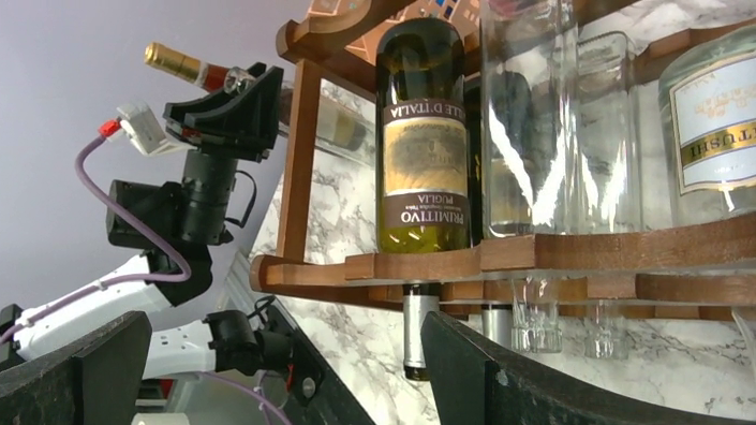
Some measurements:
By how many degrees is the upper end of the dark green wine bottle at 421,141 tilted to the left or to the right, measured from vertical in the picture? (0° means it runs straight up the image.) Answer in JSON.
{"direction": "left", "degrees": 1}
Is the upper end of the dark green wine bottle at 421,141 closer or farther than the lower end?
Farther.
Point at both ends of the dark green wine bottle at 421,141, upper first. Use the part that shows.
418,18 and 424,252
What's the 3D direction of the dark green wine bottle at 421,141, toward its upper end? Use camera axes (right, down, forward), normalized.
[-0.01, -0.97, 0.23]
